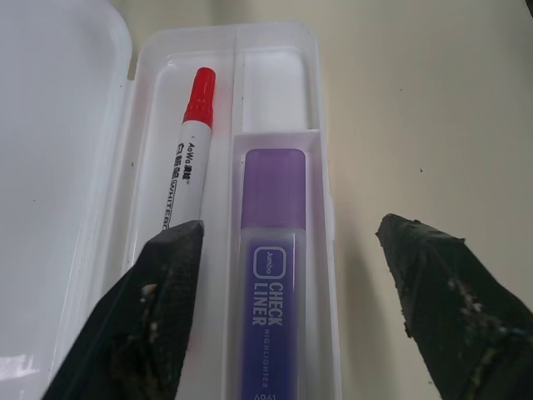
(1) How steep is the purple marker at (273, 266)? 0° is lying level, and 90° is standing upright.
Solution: 1 deg
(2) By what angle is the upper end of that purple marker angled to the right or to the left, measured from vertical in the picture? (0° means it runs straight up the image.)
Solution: 0 deg
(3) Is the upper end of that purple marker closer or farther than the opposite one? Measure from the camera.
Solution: farther
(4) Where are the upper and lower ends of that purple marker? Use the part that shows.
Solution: (274, 149) and (273, 399)
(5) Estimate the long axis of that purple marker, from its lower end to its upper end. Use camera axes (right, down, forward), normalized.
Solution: (0.01, -0.94, 0.34)
